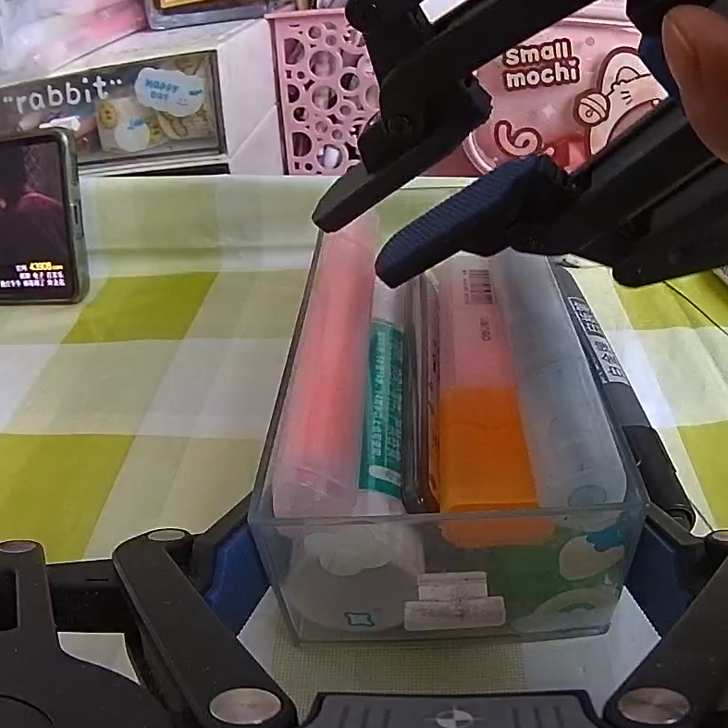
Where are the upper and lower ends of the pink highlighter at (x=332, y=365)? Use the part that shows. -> (x=355, y=209) and (x=313, y=522)
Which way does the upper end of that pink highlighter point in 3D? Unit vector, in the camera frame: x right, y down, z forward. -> [0.04, -0.58, 0.82]
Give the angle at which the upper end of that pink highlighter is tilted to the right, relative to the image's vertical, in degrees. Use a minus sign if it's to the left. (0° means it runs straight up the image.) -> 8
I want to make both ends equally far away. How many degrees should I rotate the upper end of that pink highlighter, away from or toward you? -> turn it 59 degrees toward me
